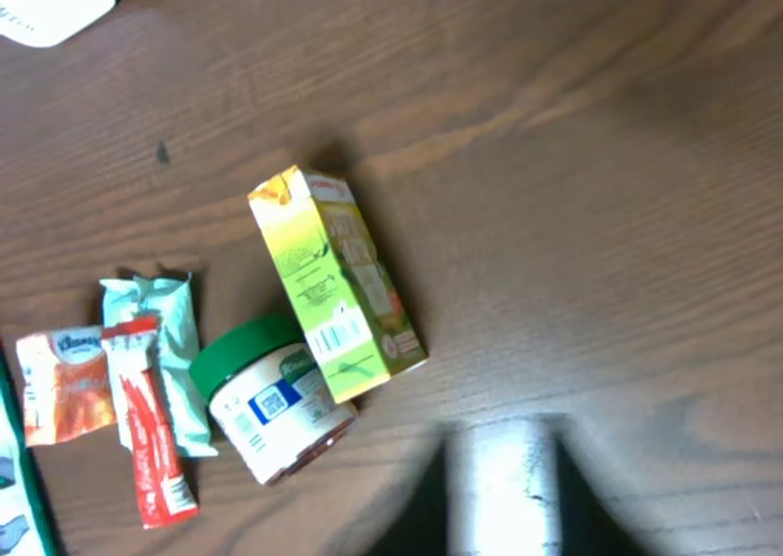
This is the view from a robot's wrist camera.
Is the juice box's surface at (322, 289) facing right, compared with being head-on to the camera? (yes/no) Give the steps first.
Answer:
Normal (right, down, forward): (-0.45, 0.02, -0.89)
Result: no
